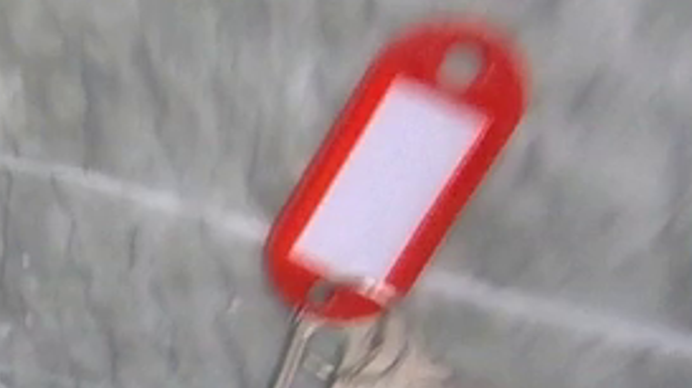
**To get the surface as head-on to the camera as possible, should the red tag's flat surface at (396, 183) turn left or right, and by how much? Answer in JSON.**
{"turn": "left", "degrees": 15}

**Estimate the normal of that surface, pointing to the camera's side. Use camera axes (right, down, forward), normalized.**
(0.22, 0.06, -0.97)

